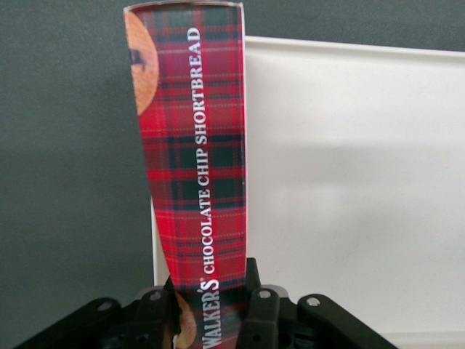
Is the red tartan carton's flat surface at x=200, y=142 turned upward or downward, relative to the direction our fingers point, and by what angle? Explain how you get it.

Normal (right, down, forward): (0.06, 0.33, -0.94)
Fingers: (0.00, -0.15, 0.99)
Result: 11 degrees downward

